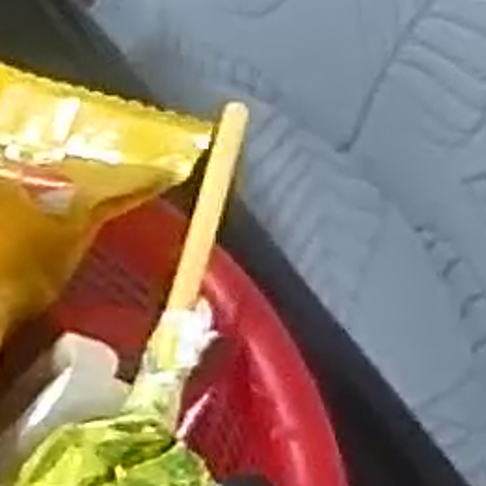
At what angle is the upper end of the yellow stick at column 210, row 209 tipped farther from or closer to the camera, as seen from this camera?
33 degrees farther
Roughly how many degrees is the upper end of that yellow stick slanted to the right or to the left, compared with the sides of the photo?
16 degrees right
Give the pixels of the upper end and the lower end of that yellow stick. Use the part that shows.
column 239, row 102 and column 179, row 315
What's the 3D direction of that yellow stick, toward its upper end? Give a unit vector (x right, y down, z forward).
(0.22, -0.83, 0.52)
